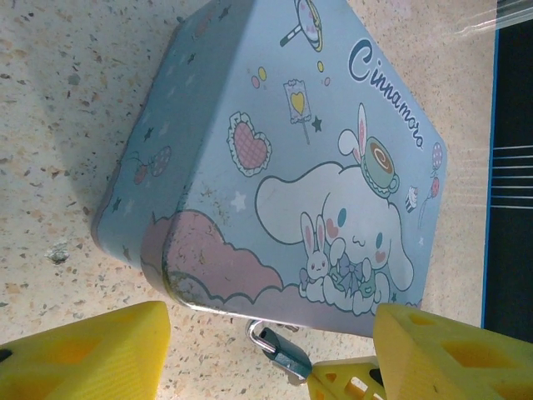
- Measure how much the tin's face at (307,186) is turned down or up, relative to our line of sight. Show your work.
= Normal (right, down, forward): [0.67, 0.04, -0.74]
Result: 1 degree down.
